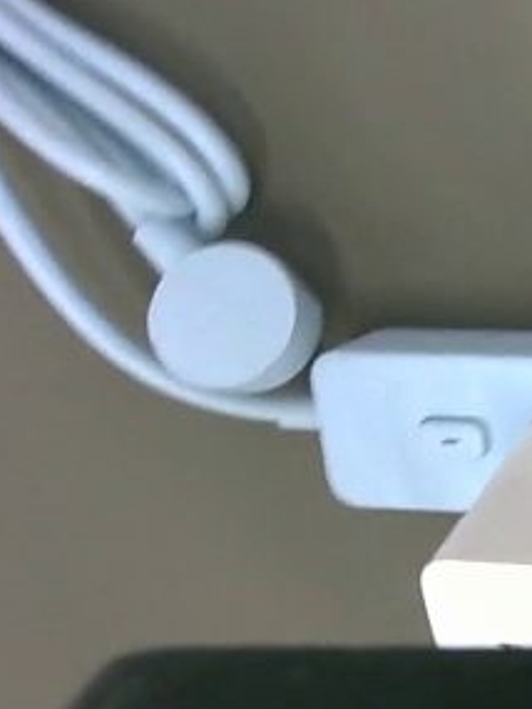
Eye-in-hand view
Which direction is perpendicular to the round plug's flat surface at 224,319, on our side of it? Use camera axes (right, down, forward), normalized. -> [-0.41, -0.06, -0.91]
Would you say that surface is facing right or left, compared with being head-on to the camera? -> Left.
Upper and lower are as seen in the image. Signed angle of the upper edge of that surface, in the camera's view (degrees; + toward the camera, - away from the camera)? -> -6
